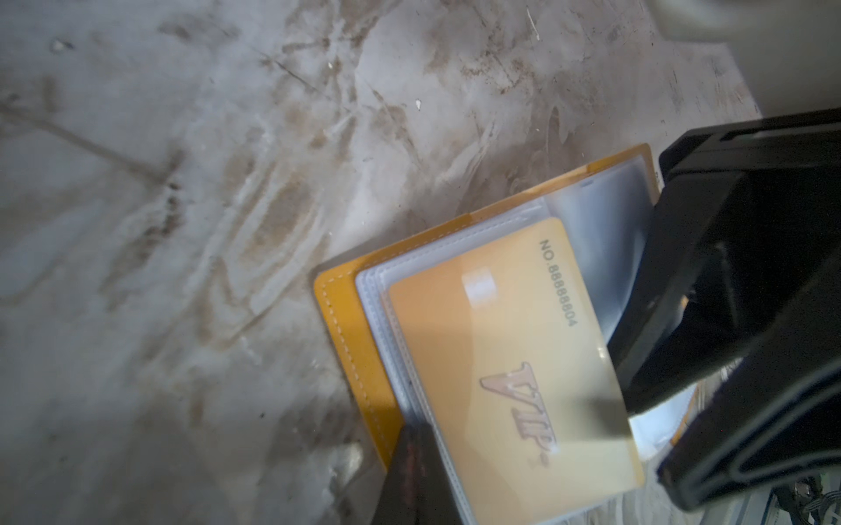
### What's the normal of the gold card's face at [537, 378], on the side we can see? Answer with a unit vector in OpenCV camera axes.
x=0.01, y=0.01, z=-1.00

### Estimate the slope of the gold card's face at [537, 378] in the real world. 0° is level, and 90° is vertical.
32°

